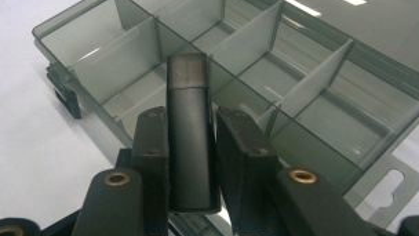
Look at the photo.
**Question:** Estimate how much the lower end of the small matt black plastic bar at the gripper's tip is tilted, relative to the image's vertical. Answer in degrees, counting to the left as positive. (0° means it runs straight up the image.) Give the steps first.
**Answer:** Ends: lower 195,213; upper 186,55
Result: -3

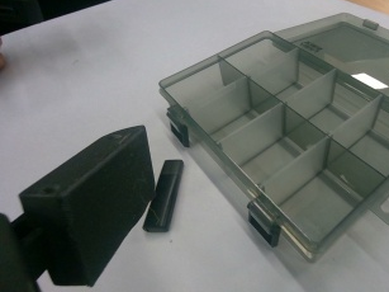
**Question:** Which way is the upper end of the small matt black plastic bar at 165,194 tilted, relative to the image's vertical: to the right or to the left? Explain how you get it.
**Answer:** Ends: upper 175,159; lower 155,232
Result: right

